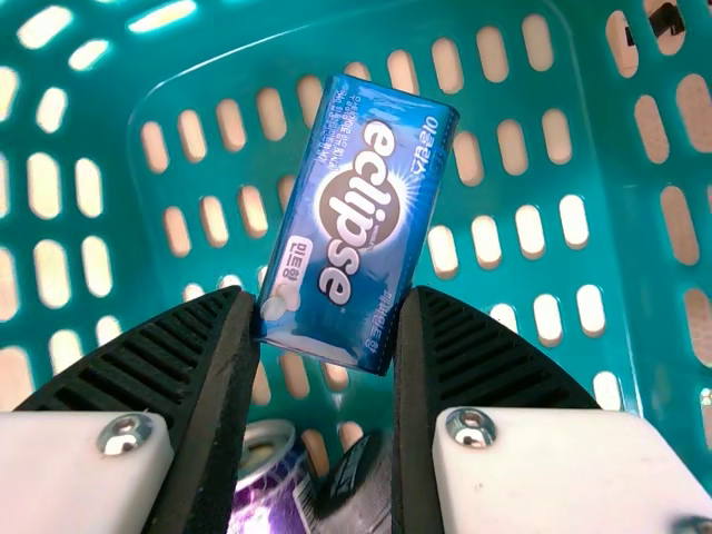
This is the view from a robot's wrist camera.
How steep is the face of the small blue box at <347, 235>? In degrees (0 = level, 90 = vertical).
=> 9°
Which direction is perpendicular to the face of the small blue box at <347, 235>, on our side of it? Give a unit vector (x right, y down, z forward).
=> (0.01, -0.01, -1.00)
